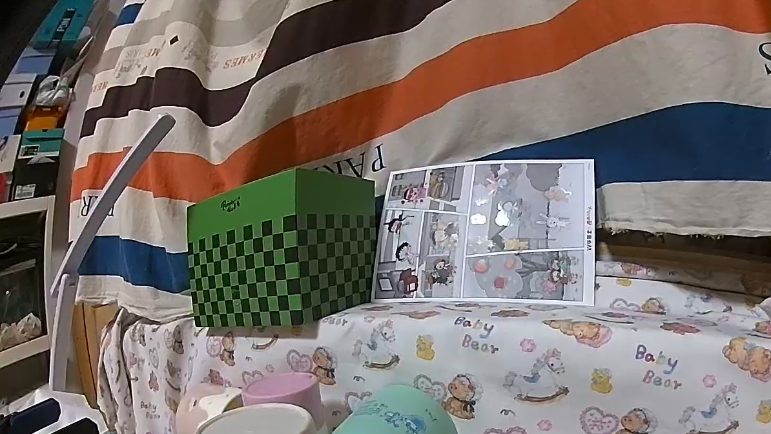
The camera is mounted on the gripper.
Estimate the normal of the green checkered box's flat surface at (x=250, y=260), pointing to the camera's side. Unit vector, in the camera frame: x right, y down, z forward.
[-0.48, -0.03, -0.88]
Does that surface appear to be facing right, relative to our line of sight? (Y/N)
N
